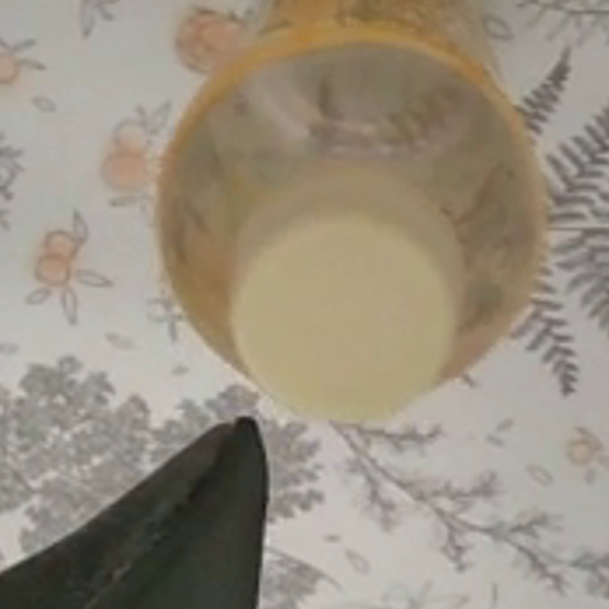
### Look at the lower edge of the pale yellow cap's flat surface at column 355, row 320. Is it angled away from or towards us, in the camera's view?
Away

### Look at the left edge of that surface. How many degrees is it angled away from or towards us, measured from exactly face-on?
Away by 10 degrees

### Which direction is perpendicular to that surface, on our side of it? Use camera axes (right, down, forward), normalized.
x=-0.18, y=0.48, z=-0.86

